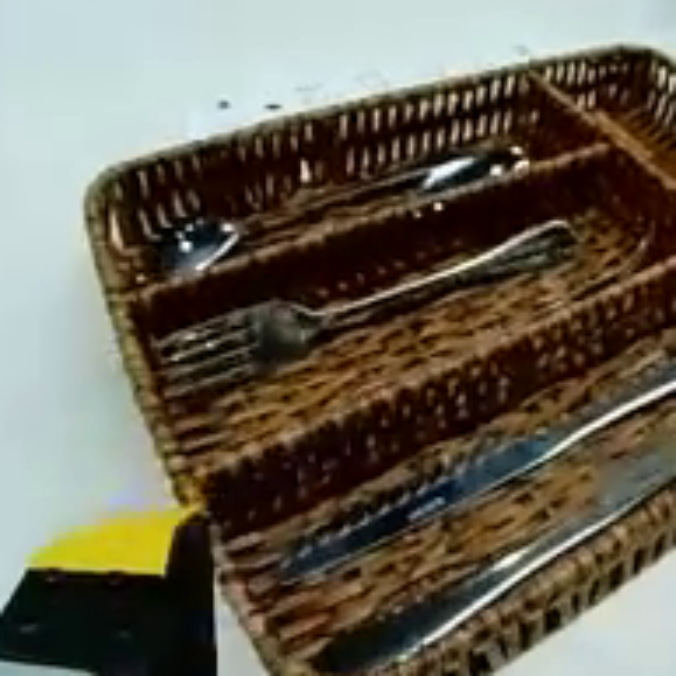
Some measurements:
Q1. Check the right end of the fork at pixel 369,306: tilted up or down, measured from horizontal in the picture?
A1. up

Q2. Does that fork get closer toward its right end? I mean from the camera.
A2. no

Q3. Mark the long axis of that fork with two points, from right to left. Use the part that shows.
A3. 575,238 and 165,370

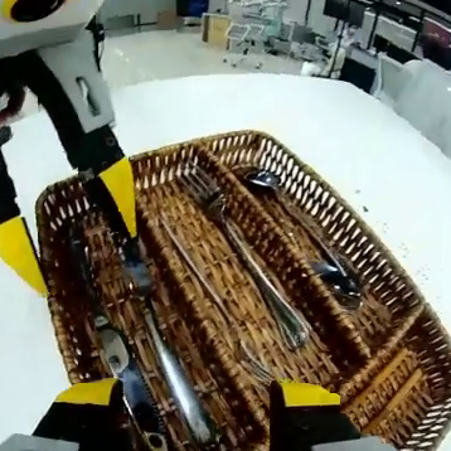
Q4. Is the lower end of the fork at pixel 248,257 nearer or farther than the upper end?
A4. nearer

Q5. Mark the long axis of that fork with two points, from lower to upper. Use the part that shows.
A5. 301,346 and 190,171

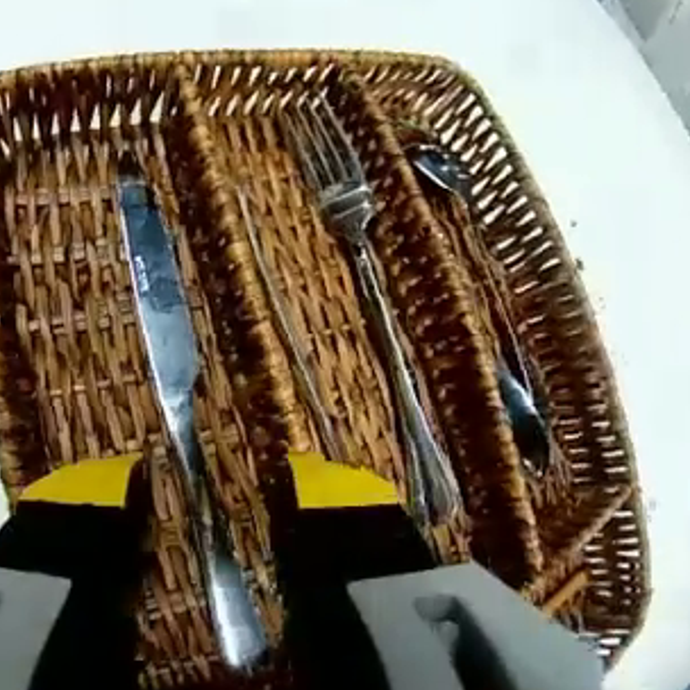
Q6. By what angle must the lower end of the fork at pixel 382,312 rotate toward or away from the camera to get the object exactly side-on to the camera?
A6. turn it 6° away from the camera

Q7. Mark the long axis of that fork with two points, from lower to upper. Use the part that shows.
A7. 437,524 and 304,104

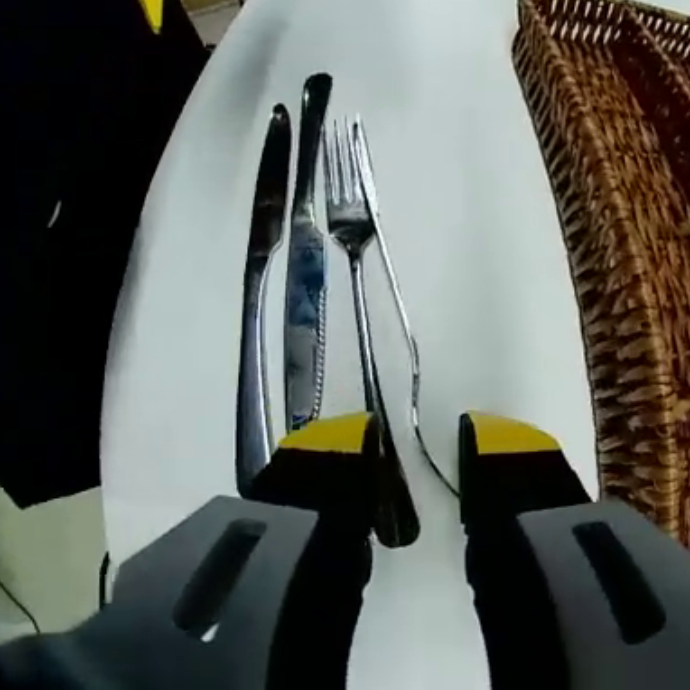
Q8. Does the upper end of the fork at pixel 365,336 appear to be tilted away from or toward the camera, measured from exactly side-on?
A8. away

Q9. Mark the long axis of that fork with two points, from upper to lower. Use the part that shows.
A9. 337,121 and 406,545

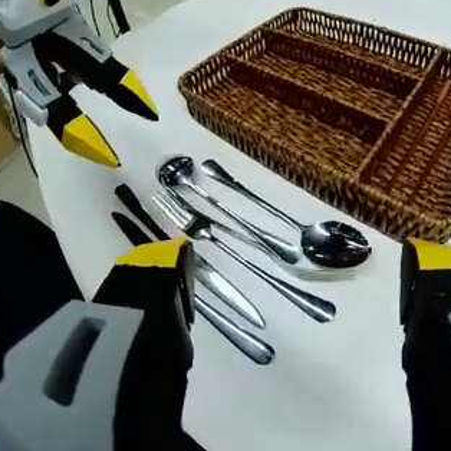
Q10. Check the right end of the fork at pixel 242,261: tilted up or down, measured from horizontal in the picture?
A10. down

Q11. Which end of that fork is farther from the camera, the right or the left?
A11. left

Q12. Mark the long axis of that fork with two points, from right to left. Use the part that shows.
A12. 335,315 and 156,195

